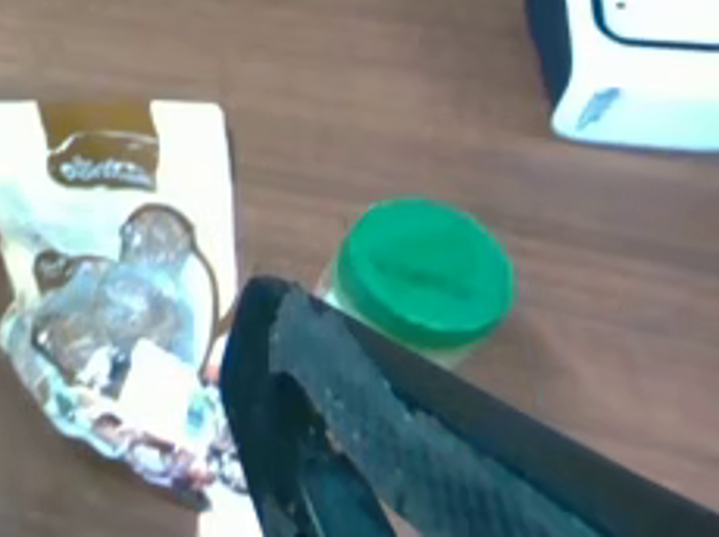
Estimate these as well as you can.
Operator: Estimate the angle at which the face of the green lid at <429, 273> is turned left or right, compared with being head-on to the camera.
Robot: right by 17°
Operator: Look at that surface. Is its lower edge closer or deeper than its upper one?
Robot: closer
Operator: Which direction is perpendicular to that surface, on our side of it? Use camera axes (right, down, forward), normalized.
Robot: x=0.23, y=-0.40, z=-0.89
